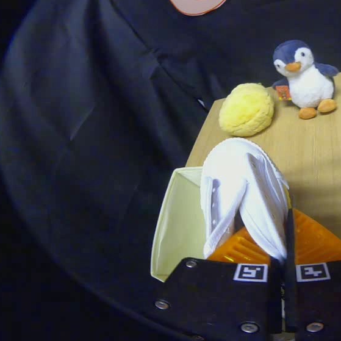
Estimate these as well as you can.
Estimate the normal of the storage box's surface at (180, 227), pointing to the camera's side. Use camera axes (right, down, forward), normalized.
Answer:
(0.59, -0.10, -0.80)
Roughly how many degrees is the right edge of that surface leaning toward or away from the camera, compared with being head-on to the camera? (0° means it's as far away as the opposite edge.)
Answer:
away from the camera by 38 deg
